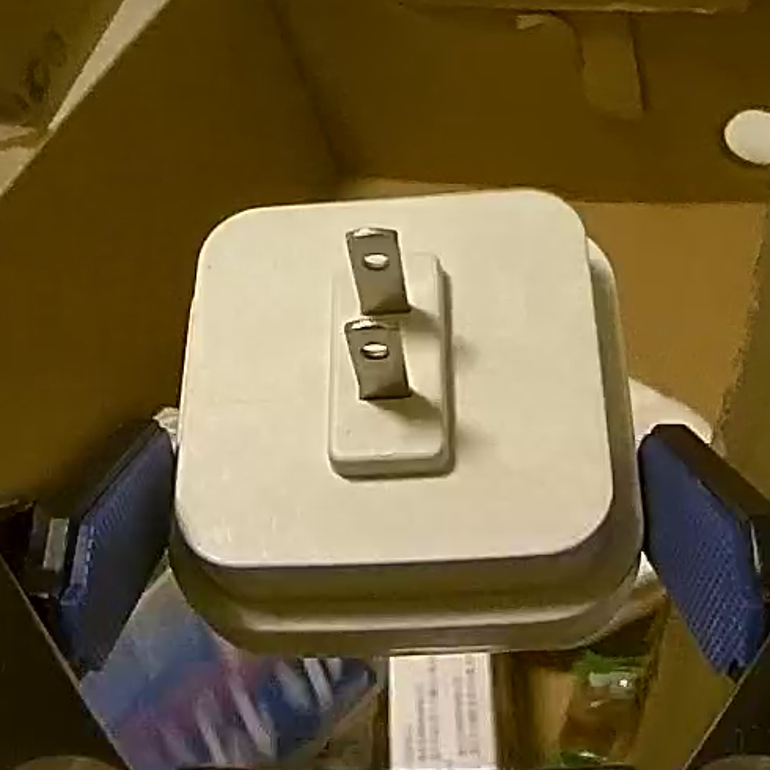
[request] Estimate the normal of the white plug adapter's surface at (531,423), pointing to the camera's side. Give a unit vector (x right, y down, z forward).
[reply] [-0.13, -0.50, -0.86]
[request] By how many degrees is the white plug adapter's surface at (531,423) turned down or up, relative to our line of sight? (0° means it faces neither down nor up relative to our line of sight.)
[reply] Up by 28°
